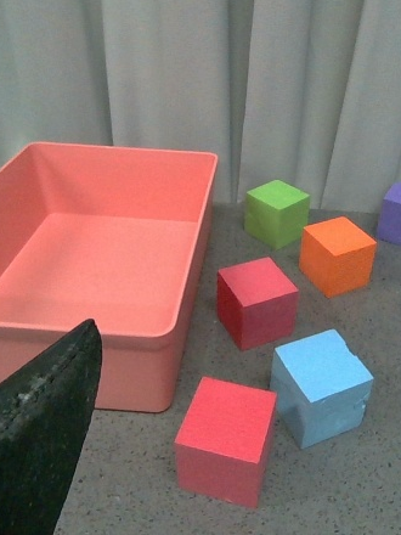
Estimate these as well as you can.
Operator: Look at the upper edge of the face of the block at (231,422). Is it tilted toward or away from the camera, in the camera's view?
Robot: away from the camera
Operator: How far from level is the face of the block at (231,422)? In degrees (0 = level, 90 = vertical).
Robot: 2 degrees
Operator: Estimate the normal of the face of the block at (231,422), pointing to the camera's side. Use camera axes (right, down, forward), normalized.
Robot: x=-0.01, y=-0.79, z=-0.61
